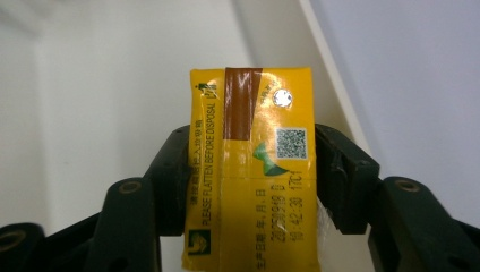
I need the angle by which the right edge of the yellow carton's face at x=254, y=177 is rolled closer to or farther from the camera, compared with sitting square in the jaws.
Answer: 3° closer to the camera.
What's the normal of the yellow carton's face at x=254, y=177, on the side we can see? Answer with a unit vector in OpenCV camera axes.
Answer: (-0.04, -0.21, -0.98)
